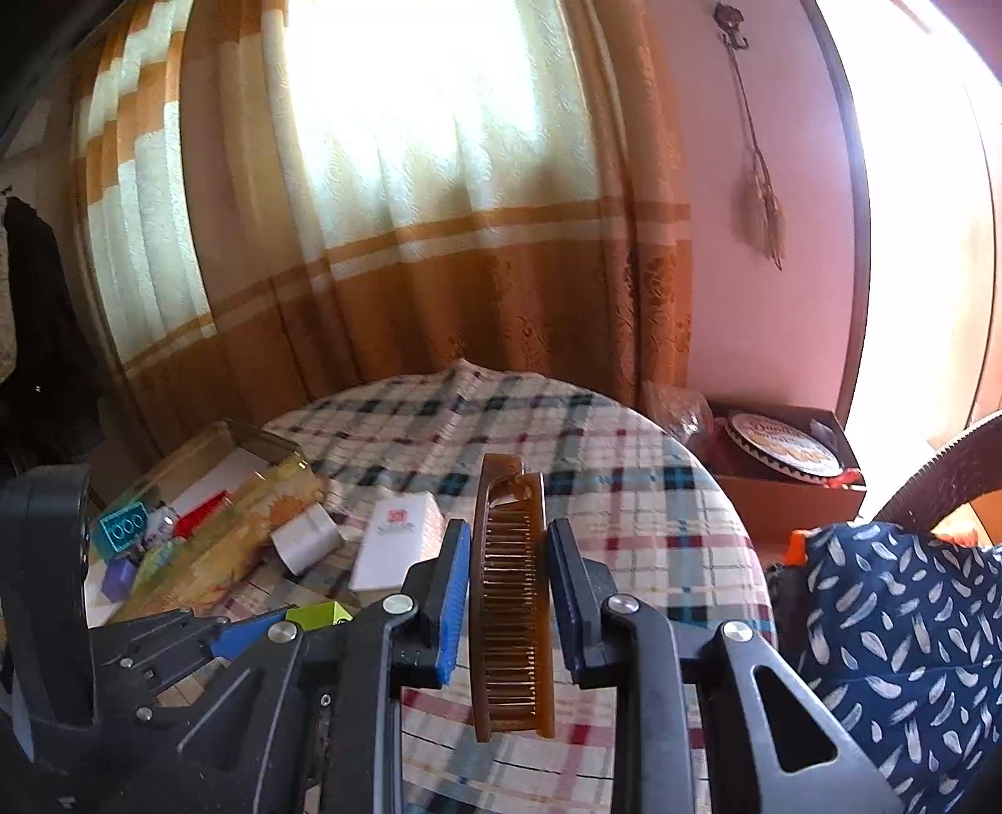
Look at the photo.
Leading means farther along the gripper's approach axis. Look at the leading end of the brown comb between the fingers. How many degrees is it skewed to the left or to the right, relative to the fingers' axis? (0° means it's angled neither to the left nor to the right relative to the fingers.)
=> 1 deg to the left
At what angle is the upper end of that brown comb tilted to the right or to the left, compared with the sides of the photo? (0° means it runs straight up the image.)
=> 1 deg to the left
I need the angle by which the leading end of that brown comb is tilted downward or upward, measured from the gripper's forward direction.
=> 33 deg upward
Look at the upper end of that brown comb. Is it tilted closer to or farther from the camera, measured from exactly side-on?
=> farther from the camera
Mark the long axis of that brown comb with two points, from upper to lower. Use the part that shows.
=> (508, 454) and (513, 742)
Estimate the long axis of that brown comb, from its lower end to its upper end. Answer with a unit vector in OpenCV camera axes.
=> x=0.00, y=-0.70, z=0.71
